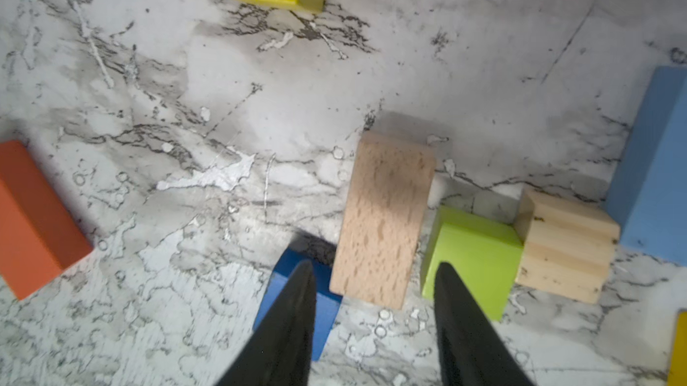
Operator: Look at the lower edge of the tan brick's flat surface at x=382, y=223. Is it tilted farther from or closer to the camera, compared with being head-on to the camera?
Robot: Farther.
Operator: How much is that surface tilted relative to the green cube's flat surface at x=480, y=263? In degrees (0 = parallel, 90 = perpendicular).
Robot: 2 deg.
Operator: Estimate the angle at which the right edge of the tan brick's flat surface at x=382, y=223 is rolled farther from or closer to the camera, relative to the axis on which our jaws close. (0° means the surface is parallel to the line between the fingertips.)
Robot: Closer by 7 deg.
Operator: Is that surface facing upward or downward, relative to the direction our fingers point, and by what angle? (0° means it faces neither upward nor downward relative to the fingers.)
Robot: Up by 19 deg.
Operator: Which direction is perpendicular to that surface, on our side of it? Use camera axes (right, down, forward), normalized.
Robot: [-0.21, 0.38, -0.90]
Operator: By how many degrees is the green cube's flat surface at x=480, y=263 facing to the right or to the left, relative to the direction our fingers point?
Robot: Left by 9 deg.
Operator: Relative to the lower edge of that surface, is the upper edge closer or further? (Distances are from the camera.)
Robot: Closer.
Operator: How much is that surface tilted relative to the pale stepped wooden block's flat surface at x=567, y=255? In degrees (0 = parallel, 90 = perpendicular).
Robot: 1 deg.
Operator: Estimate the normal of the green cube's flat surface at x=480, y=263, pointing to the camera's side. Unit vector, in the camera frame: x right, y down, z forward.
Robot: [-0.23, 0.36, -0.90]
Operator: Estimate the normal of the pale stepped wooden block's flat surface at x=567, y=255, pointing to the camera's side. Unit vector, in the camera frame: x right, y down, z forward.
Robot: [-0.21, 0.36, -0.91]
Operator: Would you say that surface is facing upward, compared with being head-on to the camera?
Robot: Nope.
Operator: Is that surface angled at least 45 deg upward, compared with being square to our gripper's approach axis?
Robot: Nope.
